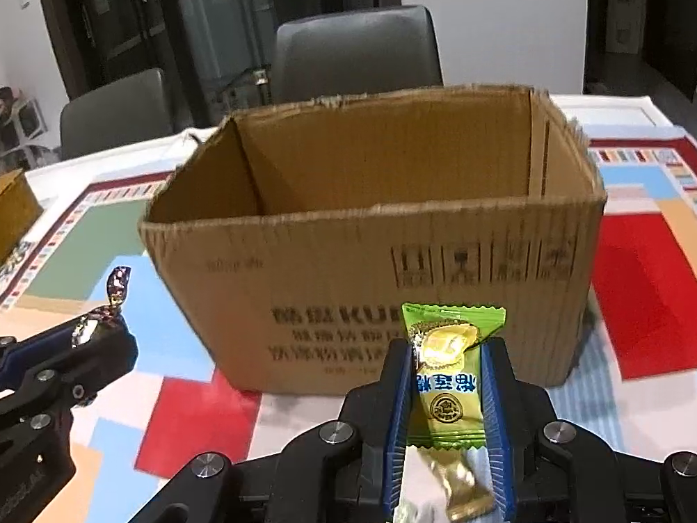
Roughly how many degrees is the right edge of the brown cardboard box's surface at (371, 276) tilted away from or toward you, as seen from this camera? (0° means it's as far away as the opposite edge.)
10° toward me.

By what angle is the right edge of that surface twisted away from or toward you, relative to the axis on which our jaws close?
0°.

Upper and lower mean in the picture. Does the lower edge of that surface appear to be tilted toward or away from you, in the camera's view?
Away from me.

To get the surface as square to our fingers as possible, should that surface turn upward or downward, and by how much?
Turn it 24° upward.

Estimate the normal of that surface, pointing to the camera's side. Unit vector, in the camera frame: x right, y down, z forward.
[-0.16, 0.68, -0.72]

